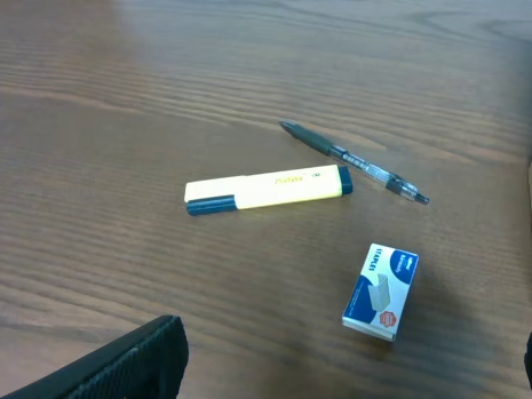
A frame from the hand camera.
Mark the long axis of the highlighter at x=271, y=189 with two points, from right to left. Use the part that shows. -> x=351, y=179 and x=185, y=201
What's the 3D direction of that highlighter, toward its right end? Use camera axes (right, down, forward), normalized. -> [0.99, -0.14, -0.07]
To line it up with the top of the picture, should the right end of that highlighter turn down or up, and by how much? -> Turn it down by 8°
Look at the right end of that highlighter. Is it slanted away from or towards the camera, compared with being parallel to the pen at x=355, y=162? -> Away
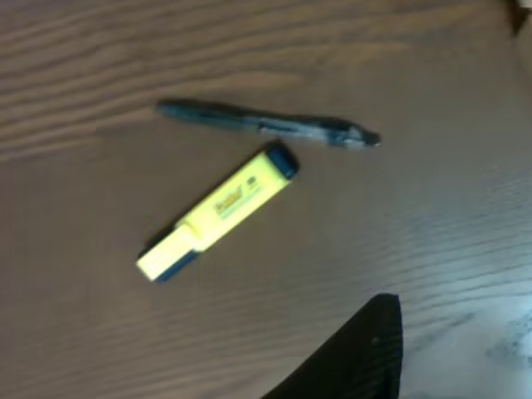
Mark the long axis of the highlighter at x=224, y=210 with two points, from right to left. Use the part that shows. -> x=291, y=153 and x=147, y=275
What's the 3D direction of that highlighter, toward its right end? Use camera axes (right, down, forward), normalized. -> [0.68, -0.61, -0.40]
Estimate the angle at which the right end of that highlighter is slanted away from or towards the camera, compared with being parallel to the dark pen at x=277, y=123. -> Towards by 3°
